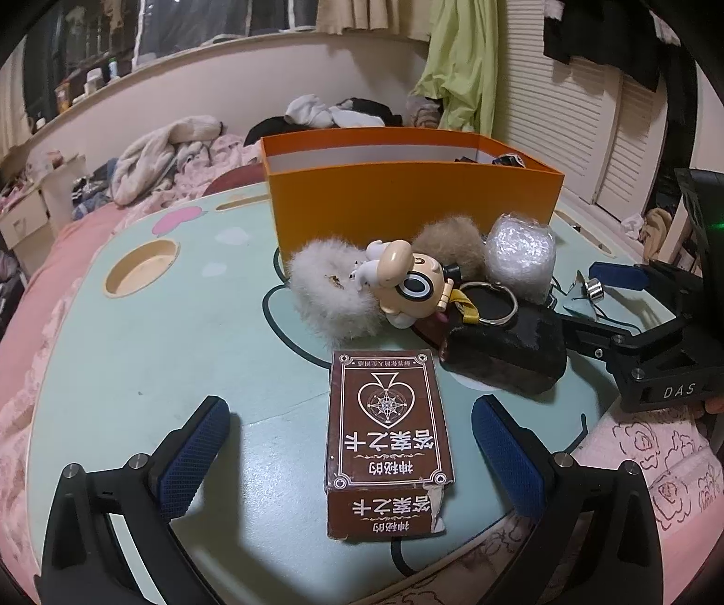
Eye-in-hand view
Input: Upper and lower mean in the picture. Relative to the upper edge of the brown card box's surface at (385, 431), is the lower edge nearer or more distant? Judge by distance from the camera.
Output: Nearer
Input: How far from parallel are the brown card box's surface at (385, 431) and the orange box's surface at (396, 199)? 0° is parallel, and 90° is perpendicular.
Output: 88 degrees
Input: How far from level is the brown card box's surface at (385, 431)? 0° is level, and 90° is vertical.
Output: 2 degrees
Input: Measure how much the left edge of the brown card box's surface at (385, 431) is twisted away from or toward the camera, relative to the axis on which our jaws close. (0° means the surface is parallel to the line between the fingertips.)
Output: 2 degrees away from the camera
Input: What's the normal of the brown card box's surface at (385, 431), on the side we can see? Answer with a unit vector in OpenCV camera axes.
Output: [0.01, -0.75, -0.67]
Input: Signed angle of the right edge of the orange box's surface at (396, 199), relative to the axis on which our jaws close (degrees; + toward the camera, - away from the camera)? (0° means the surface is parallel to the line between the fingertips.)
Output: -15
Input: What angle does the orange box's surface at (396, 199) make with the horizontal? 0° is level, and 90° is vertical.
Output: 89 degrees
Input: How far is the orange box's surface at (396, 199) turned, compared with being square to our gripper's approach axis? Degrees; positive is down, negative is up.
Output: 31
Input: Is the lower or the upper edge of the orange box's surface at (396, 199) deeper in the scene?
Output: The lower edge
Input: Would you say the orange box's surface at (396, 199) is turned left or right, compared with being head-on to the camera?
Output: Right
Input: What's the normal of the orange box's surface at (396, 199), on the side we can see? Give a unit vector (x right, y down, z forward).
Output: [0.29, 0.67, -0.68]
